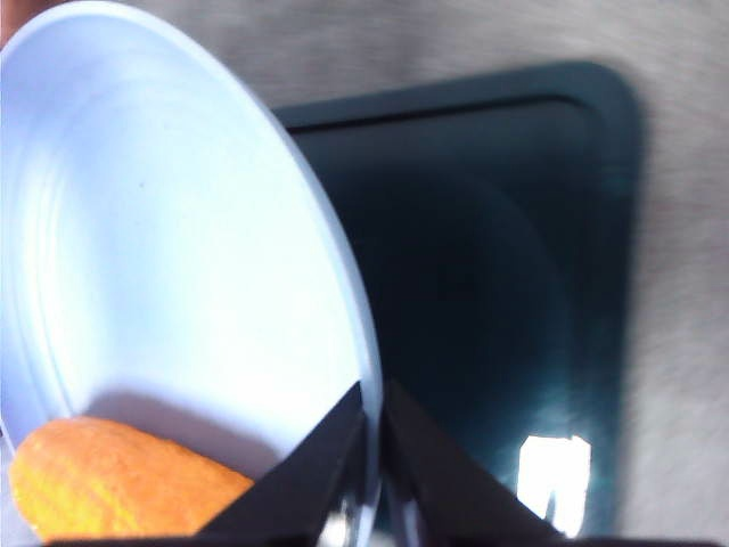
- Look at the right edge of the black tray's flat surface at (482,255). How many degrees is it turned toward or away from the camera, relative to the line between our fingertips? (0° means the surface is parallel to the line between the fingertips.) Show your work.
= Normal (right, down, forward): [-0.54, -0.05, -0.84]
Line between the fingertips: [1.00, 0.01, -0.01]
Result: 33° toward the camera
